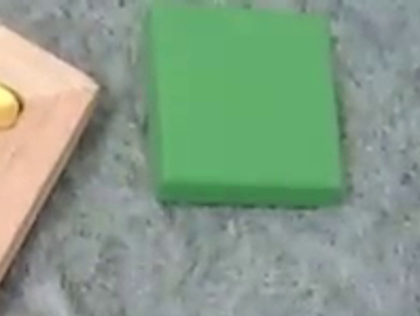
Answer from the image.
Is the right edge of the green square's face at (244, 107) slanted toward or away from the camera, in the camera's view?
Away
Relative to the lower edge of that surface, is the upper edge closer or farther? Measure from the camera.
Farther
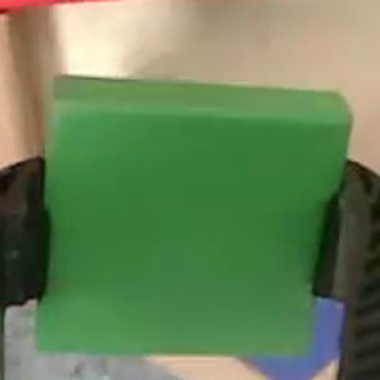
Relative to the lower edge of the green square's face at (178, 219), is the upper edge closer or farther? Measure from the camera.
Closer
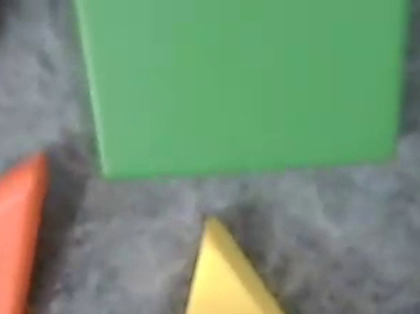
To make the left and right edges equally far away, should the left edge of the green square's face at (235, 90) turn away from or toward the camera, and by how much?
0°
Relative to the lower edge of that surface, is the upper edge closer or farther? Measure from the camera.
Closer
